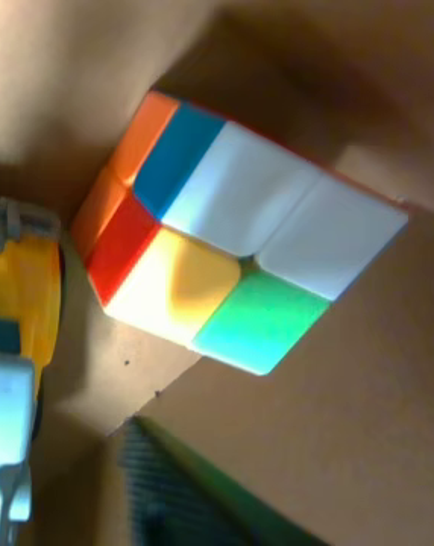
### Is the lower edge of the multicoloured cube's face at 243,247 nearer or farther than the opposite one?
farther

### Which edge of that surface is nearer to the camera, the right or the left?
left

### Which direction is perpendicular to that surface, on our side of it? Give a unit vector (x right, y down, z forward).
x=0.33, y=0.38, z=-0.87

